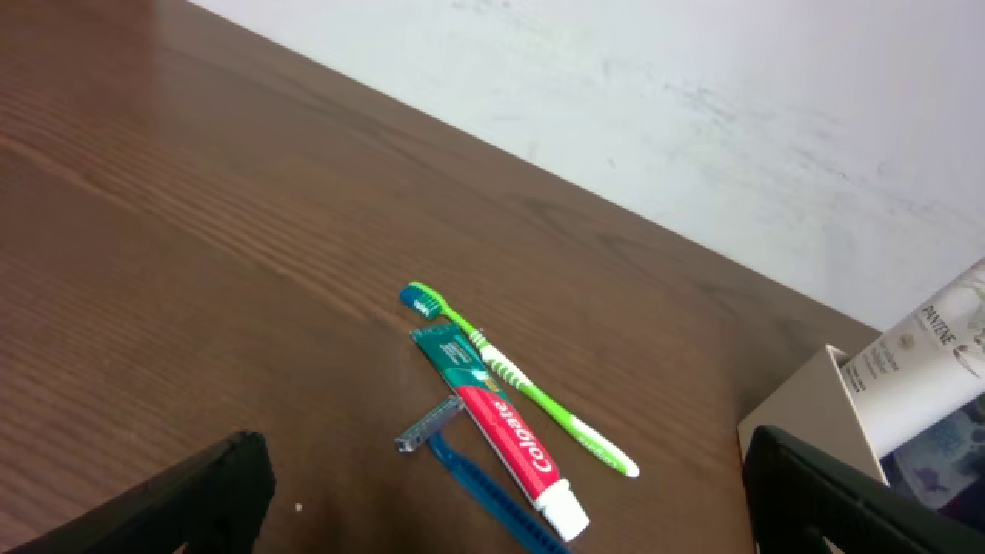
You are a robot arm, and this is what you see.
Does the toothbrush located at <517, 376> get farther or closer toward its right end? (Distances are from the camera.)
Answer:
closer
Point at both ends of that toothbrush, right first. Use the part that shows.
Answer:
<634, 479> and <410, 282>
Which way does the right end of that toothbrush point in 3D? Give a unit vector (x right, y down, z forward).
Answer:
(0.74, 0.60, -0.32)
